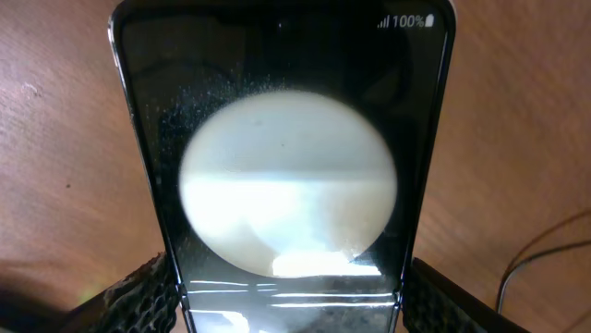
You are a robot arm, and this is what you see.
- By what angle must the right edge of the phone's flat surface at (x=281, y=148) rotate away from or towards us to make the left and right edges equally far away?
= Turn it 4 degrees away from us
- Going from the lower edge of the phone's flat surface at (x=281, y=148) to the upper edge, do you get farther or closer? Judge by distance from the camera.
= Closer
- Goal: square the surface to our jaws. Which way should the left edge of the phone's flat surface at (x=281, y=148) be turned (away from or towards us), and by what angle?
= Turn it 1 degree towards us
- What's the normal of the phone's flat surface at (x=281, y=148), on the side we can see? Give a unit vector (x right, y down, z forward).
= [-0.02, 0.39, -0.92]
